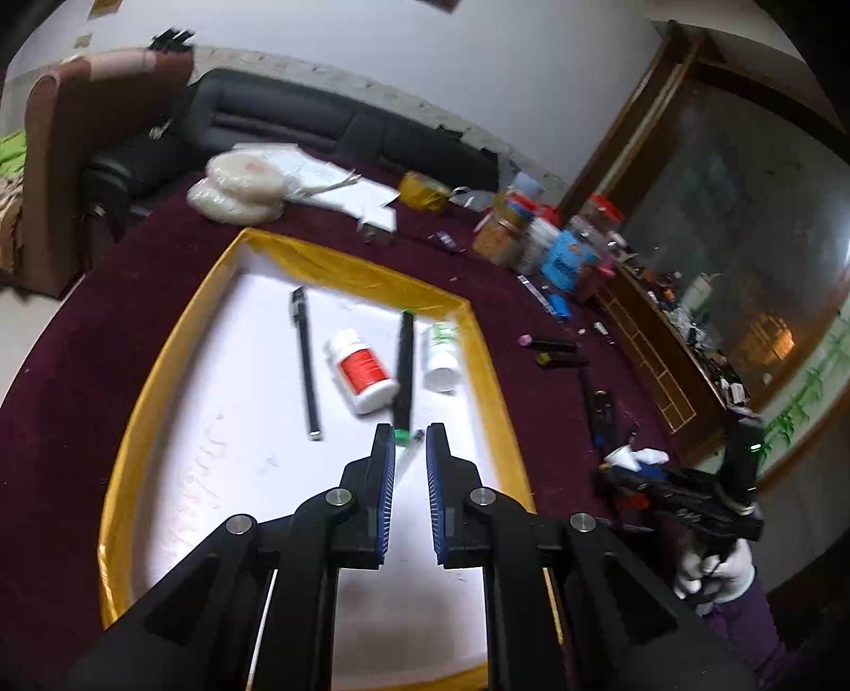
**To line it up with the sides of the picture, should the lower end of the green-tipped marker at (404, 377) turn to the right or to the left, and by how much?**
Turn it right by 3°.

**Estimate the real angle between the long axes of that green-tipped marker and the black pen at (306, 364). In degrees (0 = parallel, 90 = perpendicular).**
20°.

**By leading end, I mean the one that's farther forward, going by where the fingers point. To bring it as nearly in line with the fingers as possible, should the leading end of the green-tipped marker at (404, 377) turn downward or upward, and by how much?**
Turn it down by 29°.

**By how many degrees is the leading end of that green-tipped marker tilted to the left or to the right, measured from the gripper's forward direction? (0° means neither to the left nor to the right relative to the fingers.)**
Right by 2°.

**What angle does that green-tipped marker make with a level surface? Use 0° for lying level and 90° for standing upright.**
2°.

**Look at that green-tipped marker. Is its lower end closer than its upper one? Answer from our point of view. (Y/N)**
Y

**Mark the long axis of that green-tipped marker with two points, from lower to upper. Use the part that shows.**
(401, 444) and (408, 311)

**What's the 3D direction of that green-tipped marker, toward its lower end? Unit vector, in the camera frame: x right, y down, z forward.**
[0.00, 0.69, -0.72]

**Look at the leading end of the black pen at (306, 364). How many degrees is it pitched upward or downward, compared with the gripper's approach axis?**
Up by 37°.

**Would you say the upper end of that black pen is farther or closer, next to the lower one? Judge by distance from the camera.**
Farther.

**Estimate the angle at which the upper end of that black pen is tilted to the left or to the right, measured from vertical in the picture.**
Left by 7°.

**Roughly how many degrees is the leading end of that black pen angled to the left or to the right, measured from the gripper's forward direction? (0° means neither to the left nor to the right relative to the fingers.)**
Left by 20°.

